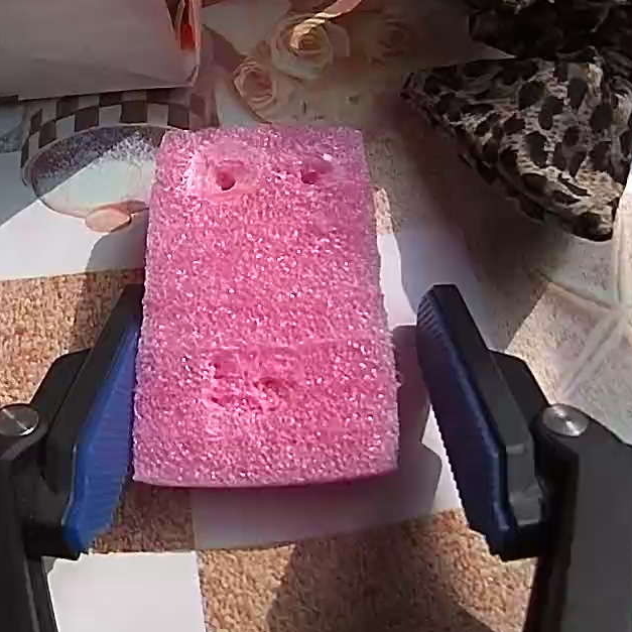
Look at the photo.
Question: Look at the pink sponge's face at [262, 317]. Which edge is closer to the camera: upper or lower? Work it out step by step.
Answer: Normal (right, down, forward): x=0.07, y=-0.30, z=-0.95
Result: Lower.

